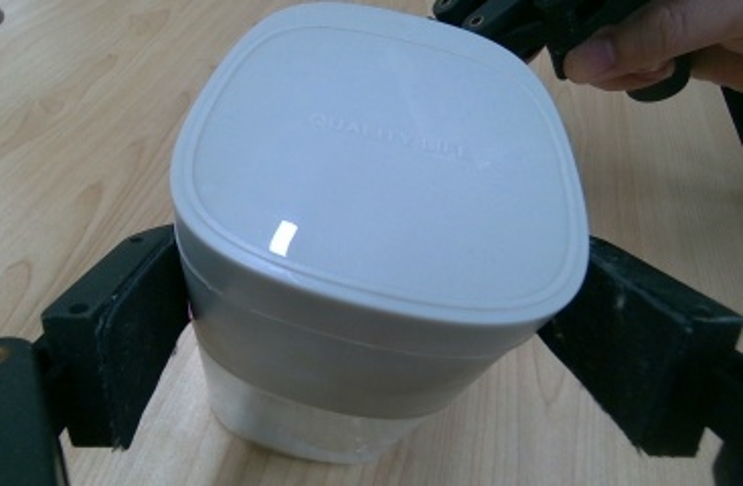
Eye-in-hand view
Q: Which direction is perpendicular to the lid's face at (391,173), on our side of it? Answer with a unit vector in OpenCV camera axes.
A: [0.22, -0.49, -0.85]
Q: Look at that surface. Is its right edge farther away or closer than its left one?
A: farther away
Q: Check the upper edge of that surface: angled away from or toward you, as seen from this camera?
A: away
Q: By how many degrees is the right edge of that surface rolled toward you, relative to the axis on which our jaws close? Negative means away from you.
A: -6
